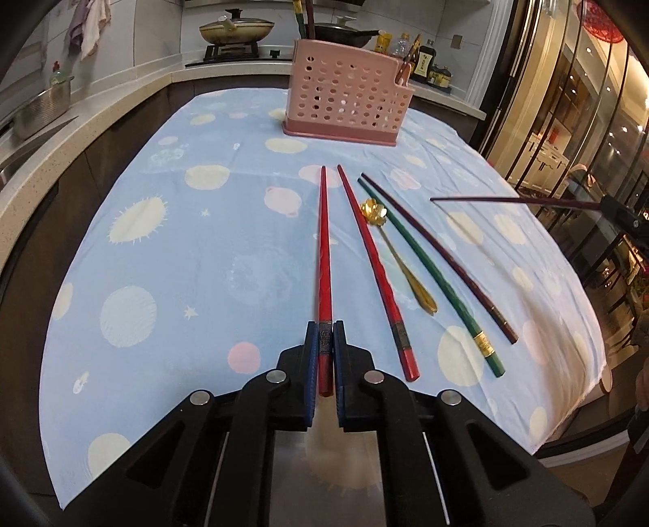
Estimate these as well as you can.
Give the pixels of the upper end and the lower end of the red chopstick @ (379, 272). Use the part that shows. (337, 165) and (414, 380)
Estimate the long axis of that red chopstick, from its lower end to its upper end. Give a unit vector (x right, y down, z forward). x=-0.16, y=-0.77, z=0.61
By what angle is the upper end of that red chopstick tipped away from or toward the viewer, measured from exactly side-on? 41 degrees away
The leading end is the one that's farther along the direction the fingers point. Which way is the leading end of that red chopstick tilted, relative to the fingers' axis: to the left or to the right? left
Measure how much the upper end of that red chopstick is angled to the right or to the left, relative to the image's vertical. 20 degrees left
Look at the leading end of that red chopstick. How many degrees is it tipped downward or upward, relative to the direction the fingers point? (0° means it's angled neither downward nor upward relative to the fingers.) 36 degrees up
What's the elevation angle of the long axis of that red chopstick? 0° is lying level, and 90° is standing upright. 1 degree
